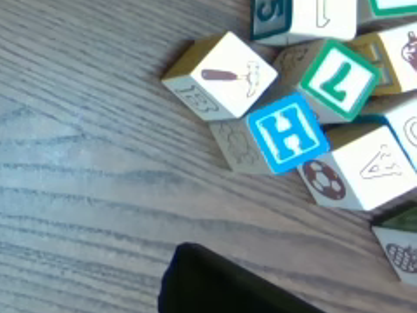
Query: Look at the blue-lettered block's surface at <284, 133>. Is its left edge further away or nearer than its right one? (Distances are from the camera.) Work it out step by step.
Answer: Normal (right, down, forward): [0.49, 0.01, -0.87]
Result: nearer
